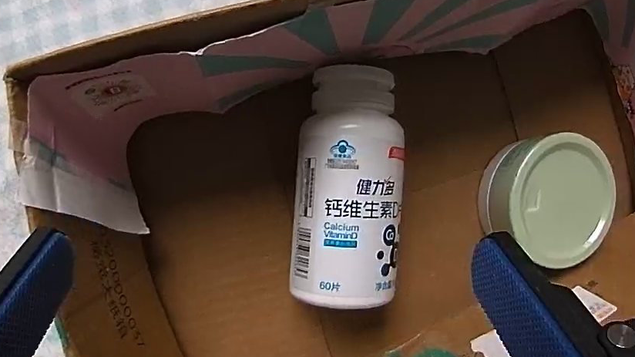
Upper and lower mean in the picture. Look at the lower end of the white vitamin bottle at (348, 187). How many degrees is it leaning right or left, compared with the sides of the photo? 6° left
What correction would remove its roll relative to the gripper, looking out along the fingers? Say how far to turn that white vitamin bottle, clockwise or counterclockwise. turn it 7° counterclockwise
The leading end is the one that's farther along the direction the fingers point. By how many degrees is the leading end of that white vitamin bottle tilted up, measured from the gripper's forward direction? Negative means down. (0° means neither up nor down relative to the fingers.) 62
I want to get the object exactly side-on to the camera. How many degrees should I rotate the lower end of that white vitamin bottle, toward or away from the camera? turn it 3° away from the camera
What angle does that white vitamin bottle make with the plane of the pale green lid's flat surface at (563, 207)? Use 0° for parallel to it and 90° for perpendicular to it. 3°
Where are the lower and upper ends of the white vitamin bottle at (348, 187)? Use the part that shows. (333, 309) and (358, 65)
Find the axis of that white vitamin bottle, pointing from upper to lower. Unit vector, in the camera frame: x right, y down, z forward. (-0.11, 0.99, -0.06)
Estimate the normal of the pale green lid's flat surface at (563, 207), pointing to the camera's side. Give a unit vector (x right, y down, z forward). (0.05, 0.00, -1.00)
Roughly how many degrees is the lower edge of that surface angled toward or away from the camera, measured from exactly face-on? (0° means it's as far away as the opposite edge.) 4° away from the camera
